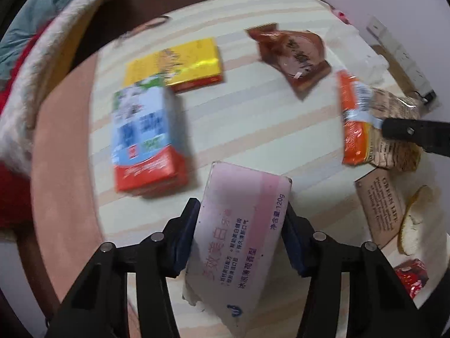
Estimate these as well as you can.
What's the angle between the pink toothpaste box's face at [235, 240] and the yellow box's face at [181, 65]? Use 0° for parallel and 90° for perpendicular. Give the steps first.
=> Normal (right, down, forward): [-0.07, -0.25, -0.97]
Other normal: [-0.09, -0.14, -0.99]
Result: 6°
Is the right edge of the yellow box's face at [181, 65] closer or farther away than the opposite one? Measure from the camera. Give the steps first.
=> Normal (right, down, forward): [-0.09, -0.14, -0.99]
Result: Closer
